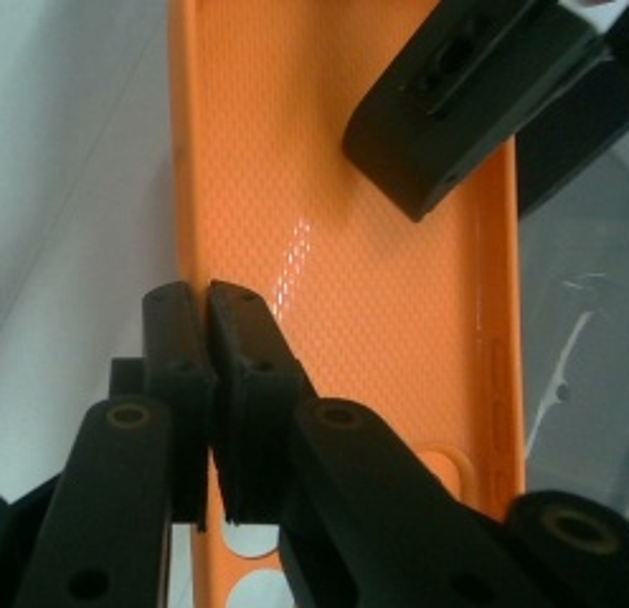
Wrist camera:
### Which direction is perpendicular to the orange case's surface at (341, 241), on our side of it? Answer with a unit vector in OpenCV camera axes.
[0.47, 0.05, -0.88]

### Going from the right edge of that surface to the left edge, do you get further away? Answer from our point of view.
no

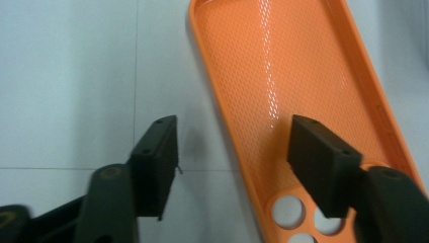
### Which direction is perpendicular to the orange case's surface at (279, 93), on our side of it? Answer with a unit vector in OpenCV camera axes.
[-0.02, -0.04, -1.00]

